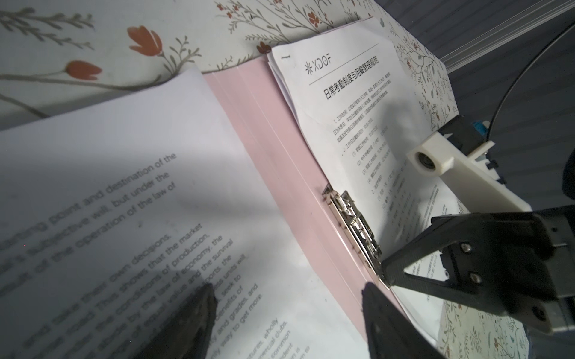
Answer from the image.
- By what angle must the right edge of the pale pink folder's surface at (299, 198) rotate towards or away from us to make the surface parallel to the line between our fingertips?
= Turn it towards us by 36°.
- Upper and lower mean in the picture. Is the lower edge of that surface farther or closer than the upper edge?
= Closer.
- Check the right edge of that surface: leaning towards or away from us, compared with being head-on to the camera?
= Away from us.
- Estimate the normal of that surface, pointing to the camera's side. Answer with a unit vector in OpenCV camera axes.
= [0.60, -0.22, -0.77]
